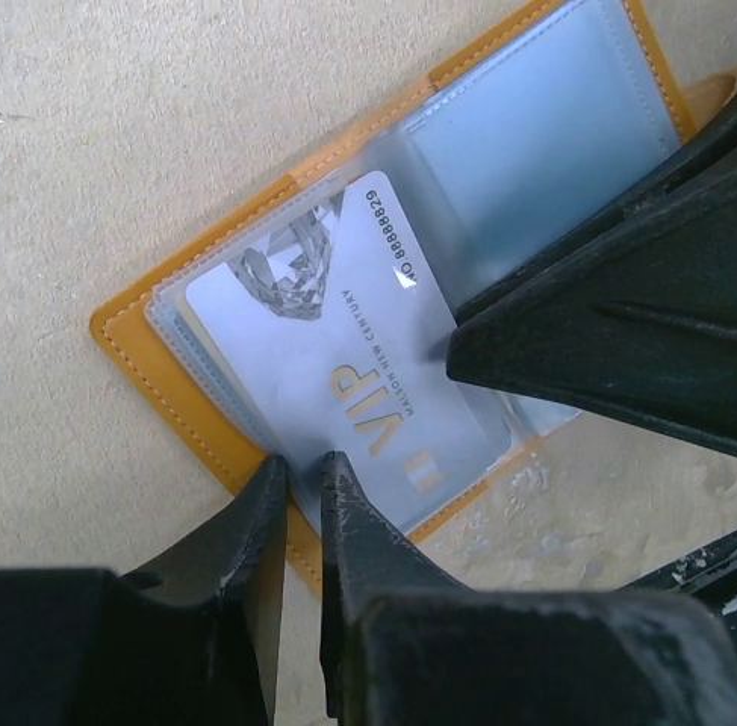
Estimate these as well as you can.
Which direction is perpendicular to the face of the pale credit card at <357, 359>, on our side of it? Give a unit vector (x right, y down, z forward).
[0.29, 0.20, -0.94]
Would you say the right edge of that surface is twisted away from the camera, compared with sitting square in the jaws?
yes
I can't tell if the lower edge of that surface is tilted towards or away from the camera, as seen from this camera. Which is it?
away from the camera
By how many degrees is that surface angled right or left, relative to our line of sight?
16° right
